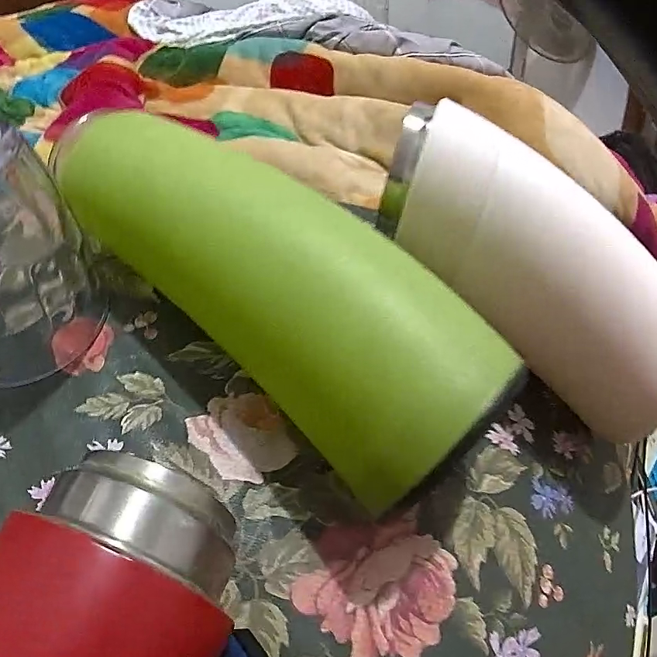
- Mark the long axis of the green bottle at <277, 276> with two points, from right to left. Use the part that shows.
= <456, 460> and <60, 140>
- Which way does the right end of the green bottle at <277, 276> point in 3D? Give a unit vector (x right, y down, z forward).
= (0.71, 0.63, -0.33)
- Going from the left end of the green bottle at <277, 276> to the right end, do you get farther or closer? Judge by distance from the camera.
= closer
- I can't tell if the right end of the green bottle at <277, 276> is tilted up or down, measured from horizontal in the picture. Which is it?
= down
